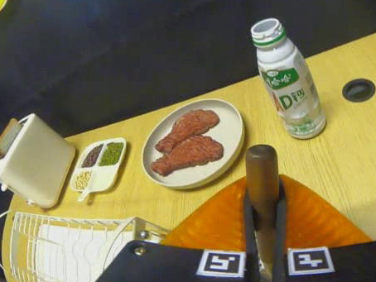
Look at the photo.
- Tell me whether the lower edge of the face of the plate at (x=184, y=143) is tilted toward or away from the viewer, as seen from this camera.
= toward
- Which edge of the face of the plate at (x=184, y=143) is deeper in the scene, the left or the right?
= left
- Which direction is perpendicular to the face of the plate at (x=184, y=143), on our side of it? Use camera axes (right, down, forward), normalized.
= x=-0.51, y=-0.57, z=-0.65
